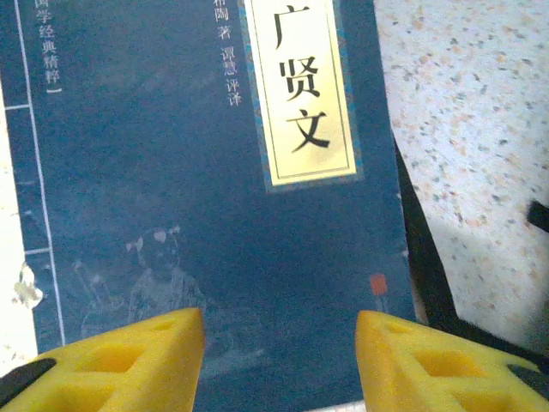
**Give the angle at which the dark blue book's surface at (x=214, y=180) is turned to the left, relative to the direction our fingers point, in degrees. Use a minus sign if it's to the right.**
-7

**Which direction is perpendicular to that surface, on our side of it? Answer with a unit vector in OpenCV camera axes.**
x=0.08, y=-0.03, z=-1.00

